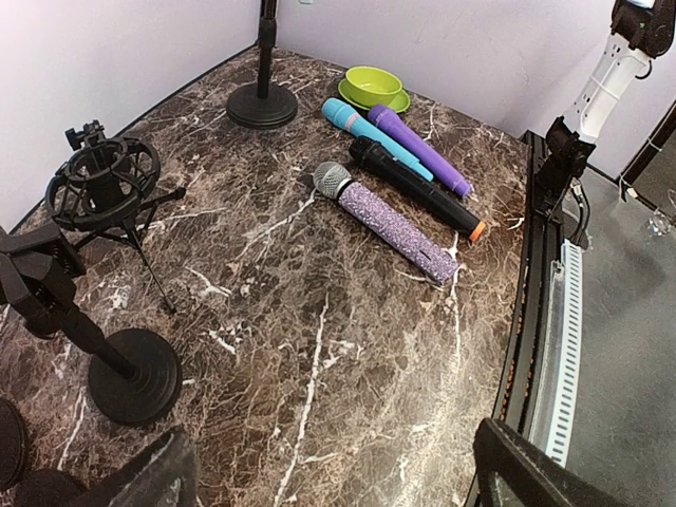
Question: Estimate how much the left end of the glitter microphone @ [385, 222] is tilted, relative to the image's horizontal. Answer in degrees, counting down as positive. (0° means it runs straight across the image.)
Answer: -39

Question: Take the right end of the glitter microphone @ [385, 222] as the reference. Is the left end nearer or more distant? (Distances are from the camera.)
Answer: more distant

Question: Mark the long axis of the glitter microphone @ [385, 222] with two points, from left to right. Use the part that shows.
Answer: [317, 168] and [451, 277]

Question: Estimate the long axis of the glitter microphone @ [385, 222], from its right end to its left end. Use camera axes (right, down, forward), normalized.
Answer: [-0.73, -0.63, 0.24]

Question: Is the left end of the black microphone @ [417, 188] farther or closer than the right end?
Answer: farther

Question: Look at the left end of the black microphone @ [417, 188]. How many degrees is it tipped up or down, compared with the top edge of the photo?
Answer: 35° up

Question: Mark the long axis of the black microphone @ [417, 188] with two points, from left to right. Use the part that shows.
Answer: [352, 143] and [480, 235]

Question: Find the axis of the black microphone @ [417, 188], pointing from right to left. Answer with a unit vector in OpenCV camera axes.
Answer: [-0.77, -0.60, 0.22]

